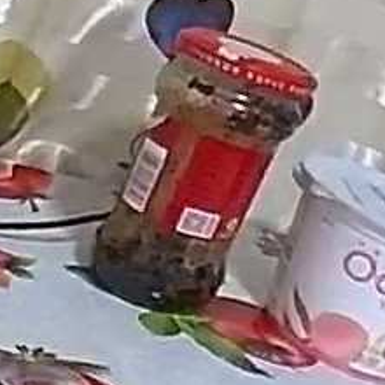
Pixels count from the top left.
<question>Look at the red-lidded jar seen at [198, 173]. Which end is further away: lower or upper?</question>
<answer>Lower</answer>
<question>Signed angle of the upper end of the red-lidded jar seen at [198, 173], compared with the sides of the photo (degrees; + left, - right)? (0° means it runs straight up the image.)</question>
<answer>-23</answer>
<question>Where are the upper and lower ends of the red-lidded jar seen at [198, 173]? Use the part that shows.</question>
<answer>[255, 43] and [143, 306]</answer>
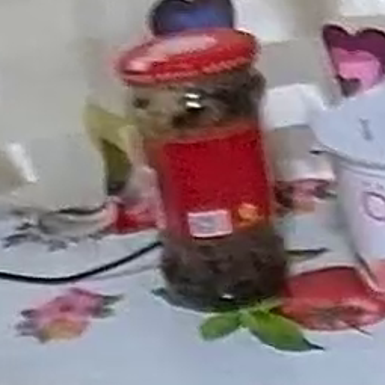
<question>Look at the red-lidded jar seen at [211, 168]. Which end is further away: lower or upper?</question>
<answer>Lower</answer>
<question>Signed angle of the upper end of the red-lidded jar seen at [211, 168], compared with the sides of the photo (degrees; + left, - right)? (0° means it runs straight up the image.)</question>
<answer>10</answer>
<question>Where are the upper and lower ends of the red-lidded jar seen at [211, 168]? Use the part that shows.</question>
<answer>[187, 30] and [235, 306]</answer>
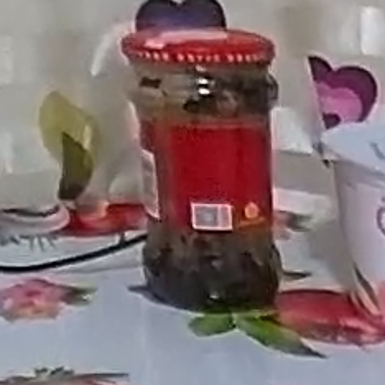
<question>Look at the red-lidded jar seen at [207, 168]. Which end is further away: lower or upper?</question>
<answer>Lower</answer>
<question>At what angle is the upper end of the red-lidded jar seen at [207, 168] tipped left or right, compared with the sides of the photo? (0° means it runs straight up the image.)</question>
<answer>Left by 4°</answer>
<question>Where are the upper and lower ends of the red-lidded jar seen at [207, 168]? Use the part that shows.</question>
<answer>[195, 27] and [215, 311]</answer>
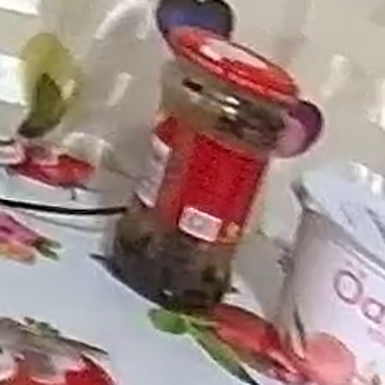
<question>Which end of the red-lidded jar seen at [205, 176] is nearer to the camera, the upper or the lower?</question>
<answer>Upper</answer>
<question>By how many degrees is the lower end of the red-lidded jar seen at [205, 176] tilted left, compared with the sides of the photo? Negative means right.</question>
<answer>19</answer>
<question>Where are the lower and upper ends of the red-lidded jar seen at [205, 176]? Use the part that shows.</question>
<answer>[158, 303] and [246, 48]</answer>
